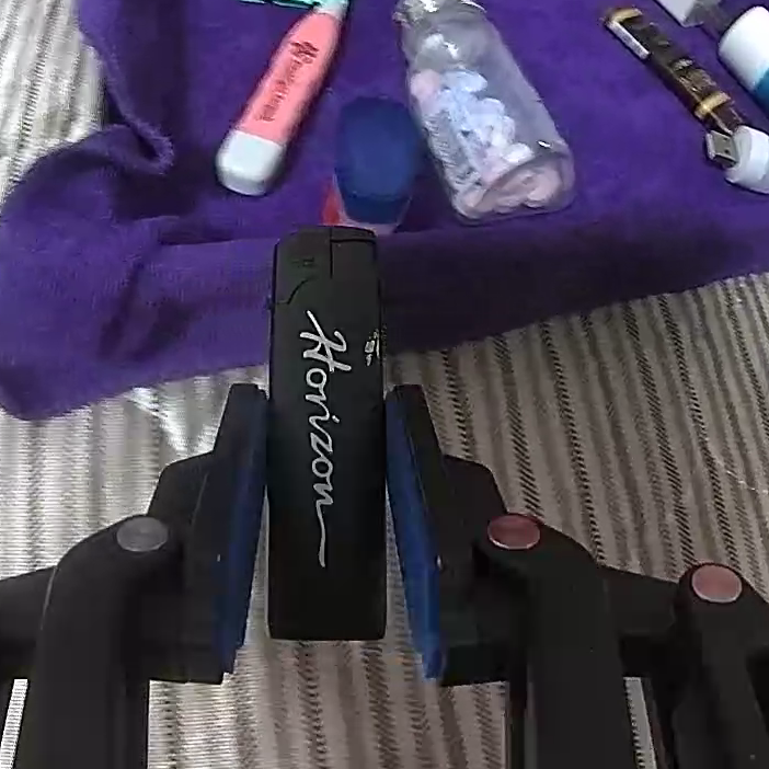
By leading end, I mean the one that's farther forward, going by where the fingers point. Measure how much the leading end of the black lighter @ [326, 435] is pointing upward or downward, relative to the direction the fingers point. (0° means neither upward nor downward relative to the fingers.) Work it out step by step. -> Ends: upper [322, 226]; lower [331, 642]
Axis, lower to upper (right, down, forward): [-0.05, -0.97, 0.24]
Fingers: [-0.09, -0.47, 0.88]
Result: up by 48 deg
